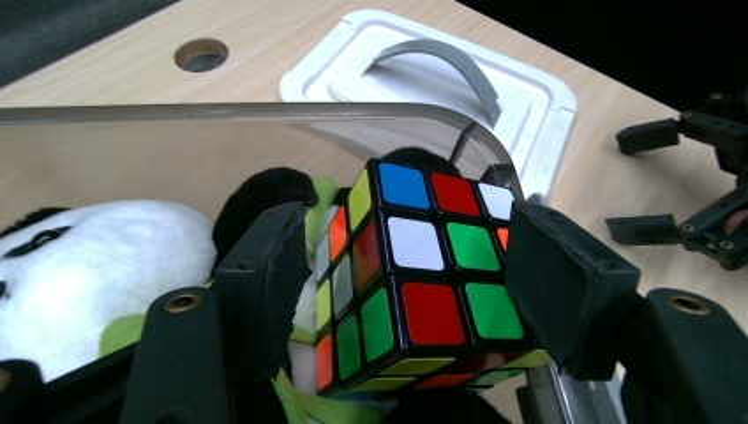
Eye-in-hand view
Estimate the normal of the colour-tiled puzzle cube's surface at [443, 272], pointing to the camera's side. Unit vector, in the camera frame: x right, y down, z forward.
(0.33, -0.61, -0.72)

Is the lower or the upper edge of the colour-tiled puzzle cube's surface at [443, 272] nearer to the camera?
lower

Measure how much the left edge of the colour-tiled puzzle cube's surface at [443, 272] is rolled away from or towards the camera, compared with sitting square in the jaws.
19° towards

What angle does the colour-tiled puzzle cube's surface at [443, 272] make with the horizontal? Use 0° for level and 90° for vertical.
18°

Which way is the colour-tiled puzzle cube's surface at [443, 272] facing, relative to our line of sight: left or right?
right

